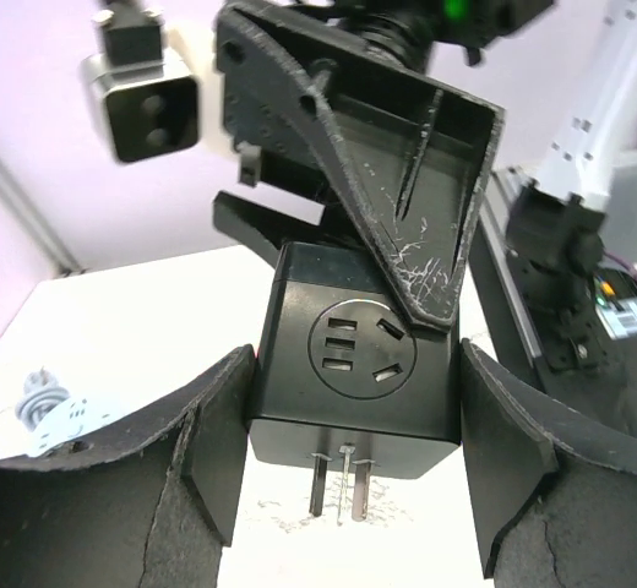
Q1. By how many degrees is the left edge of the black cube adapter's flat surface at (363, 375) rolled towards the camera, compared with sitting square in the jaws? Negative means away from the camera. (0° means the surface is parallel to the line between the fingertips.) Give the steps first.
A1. Normal (right, down, forward): [0.02, -0.51, -0.86]
Line between the fingertips: [1.00, -0.01, -0.09]
Result: 6

